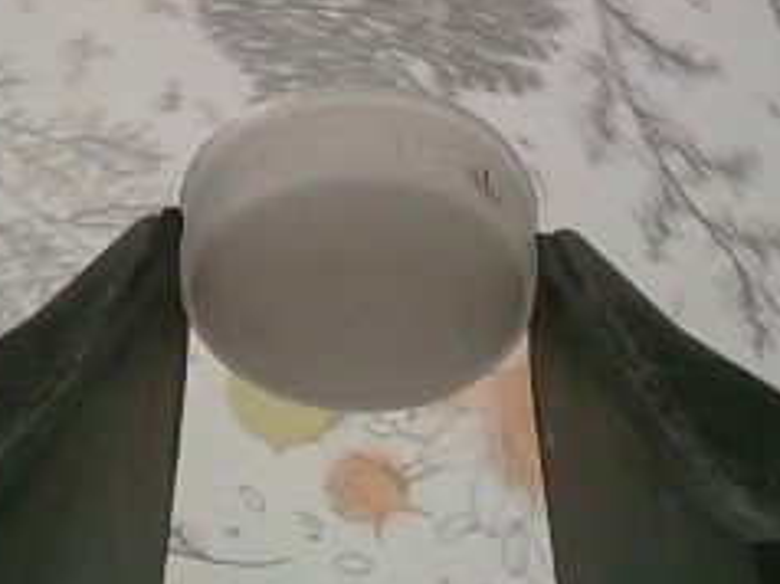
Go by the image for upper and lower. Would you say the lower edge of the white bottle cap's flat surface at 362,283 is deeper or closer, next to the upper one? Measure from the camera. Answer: deeper
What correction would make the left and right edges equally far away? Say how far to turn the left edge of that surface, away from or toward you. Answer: turn it 1° toward me
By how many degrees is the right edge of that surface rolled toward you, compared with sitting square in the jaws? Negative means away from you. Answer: 0
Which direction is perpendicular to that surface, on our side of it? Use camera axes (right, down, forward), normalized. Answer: x=0.00, y=0.69, z=-0.72
